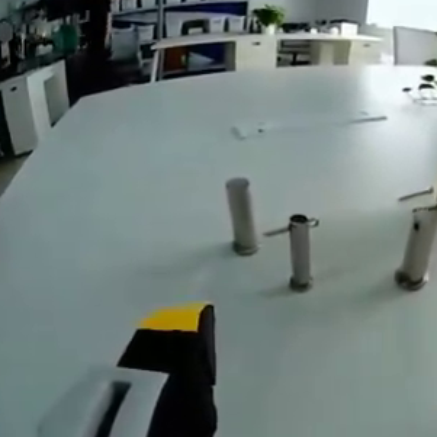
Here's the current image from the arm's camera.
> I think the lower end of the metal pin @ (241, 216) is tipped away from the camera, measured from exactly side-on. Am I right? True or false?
True
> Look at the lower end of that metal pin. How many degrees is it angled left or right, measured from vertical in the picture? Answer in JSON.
{"direction": "right", "degrees": 8}
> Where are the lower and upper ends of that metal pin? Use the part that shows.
(247, 254) and (237, 177)
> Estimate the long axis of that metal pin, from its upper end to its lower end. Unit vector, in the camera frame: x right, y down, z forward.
[0.15, 0.81, 0.57]
